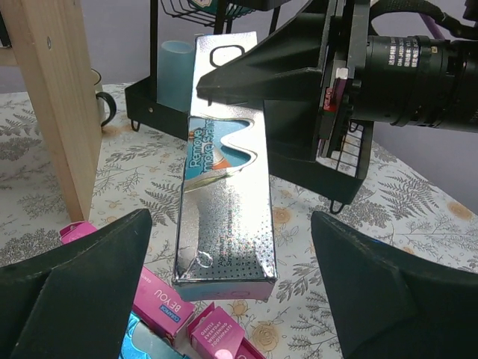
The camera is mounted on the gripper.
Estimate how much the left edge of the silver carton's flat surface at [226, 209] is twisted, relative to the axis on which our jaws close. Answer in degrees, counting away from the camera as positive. 5
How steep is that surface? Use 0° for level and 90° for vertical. 19°.
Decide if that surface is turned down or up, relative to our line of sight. Up.
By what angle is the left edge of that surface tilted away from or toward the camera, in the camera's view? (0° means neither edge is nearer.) 7° away.
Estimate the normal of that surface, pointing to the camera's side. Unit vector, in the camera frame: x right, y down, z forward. x=-0.07, y=-0.56, z=-0.82
